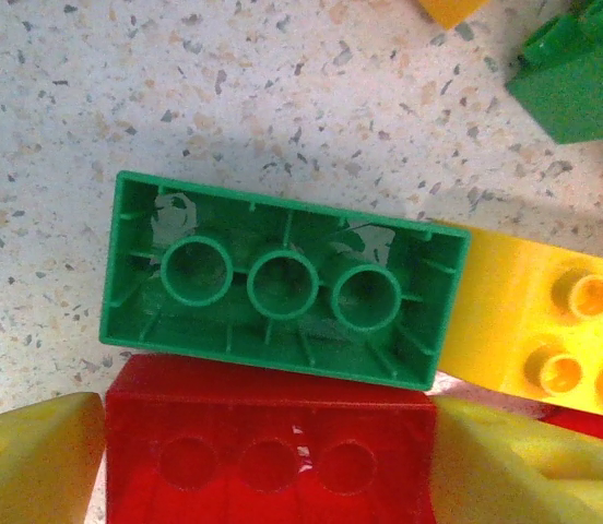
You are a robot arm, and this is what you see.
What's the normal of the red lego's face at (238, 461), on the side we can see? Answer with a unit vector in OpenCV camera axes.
[0.16, 0.12, -0.98]
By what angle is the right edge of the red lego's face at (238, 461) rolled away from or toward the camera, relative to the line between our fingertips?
away by 4°
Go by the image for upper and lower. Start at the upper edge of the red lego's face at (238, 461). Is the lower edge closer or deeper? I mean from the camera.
deeper
